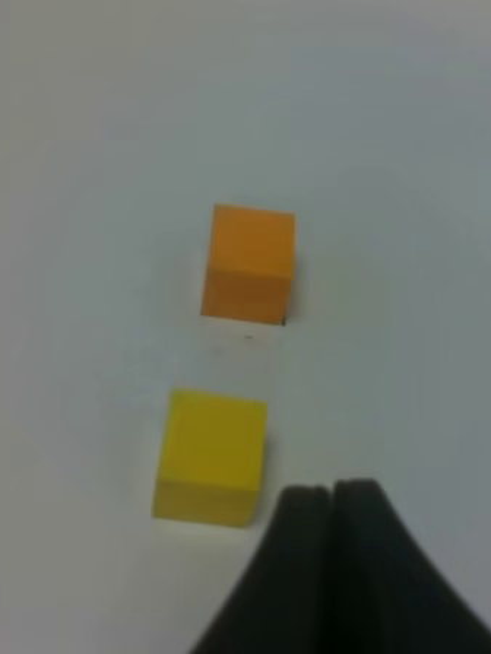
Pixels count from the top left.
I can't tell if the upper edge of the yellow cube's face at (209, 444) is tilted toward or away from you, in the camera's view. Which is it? Away
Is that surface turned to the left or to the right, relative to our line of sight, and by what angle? Right by 10 degrees
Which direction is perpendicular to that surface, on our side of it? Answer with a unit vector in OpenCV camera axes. [0.20, -0.48, -0.86]
